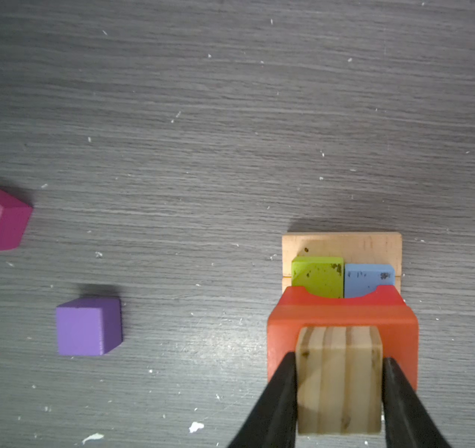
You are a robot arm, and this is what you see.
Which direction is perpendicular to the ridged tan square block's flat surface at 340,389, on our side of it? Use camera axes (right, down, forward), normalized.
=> (-0.35, -0.01, -0.94)
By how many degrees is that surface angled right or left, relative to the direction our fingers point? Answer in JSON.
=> {"direction": "right", "degrees": 2}
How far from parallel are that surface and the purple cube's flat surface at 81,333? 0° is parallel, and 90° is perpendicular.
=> 6°
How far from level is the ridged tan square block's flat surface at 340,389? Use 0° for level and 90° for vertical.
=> 7°
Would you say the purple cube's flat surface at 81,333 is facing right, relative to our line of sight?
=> no
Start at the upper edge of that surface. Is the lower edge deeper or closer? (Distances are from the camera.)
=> deeper
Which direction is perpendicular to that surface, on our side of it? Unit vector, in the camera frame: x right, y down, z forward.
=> (-0.40, 0.08, -0.91)
